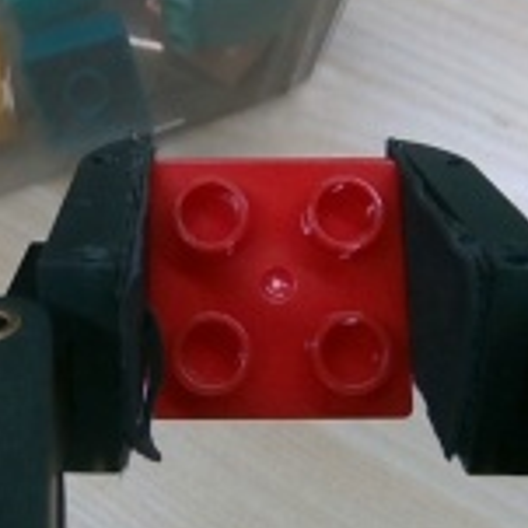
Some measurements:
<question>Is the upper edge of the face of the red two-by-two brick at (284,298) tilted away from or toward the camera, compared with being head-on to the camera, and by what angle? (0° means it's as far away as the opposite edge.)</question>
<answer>2° away</answer>
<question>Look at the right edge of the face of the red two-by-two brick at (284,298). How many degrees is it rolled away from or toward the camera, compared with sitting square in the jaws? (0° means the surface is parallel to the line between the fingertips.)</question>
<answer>1° away</answer>
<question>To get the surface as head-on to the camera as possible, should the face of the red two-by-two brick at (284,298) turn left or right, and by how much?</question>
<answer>turn it 7° left</answer>
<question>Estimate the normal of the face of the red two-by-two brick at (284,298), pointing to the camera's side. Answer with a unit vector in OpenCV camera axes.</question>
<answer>(0.10, -0.07, -0.99)</answer>
